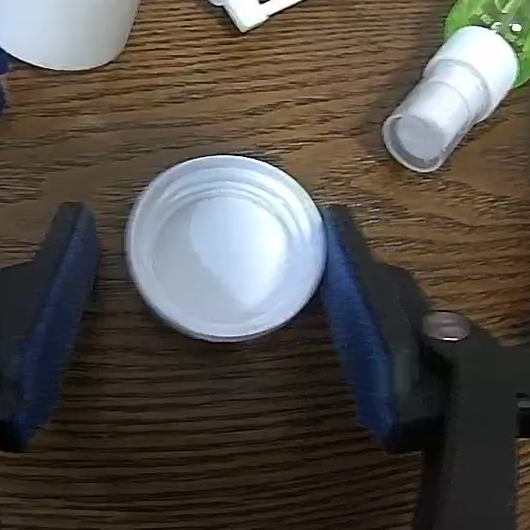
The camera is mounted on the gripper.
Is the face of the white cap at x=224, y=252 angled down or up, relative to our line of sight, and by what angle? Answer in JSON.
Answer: {"direction": "up", "degrees": 12}
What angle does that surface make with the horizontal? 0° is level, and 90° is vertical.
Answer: 10°
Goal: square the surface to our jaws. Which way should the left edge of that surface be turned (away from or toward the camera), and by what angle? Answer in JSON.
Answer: {"turn": "none", "degrees": 0}
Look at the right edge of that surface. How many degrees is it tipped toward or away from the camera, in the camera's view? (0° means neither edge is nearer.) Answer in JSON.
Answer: {"direction": "away", "degrees": 3}
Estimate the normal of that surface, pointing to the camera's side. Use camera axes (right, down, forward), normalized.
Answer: [0.12, -0.19, -0.98]
